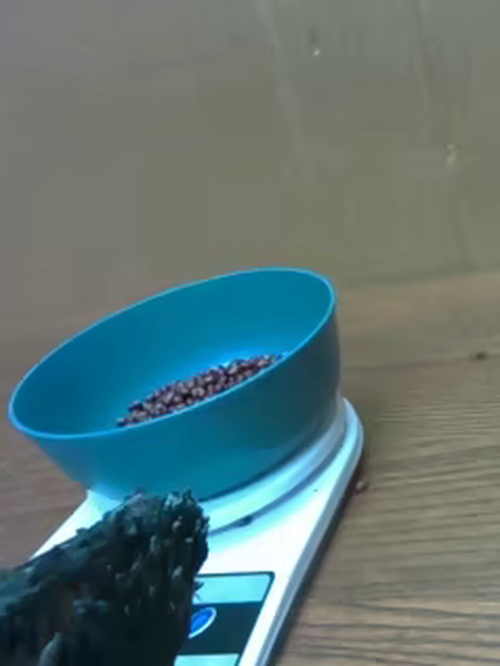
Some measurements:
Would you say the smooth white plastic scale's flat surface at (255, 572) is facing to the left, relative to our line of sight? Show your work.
Normal (right, down, forward): x=-0.33, y=-0.82, z=-0.47
Result: yes
